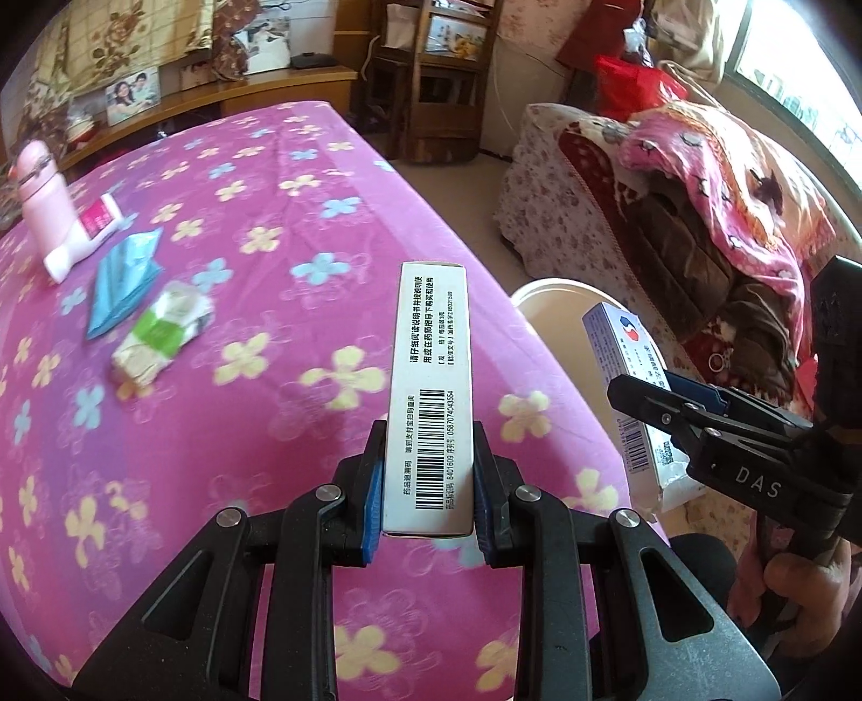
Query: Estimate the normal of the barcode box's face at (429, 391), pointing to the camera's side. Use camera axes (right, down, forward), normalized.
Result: (0.07, -0.50, -0.87)
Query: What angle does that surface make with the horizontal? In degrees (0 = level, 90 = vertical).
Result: 8 deg
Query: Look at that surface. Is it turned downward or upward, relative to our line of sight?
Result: up
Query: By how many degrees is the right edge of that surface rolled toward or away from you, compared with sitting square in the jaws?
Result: away by 2 deg
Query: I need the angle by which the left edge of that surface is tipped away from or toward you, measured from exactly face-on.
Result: toward by 4 deg
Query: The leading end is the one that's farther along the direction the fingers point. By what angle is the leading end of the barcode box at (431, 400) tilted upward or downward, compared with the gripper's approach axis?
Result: up by 45 deg
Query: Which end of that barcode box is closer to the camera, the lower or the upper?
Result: lower
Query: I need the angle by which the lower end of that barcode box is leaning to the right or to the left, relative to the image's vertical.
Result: left by 1 deg
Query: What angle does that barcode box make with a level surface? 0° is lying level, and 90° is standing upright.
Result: 5 deg
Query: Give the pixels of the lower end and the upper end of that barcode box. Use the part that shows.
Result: (428, 538) and (433, 261)
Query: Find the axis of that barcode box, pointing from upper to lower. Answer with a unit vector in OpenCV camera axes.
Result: (-0.01, 0.87, -0.49)
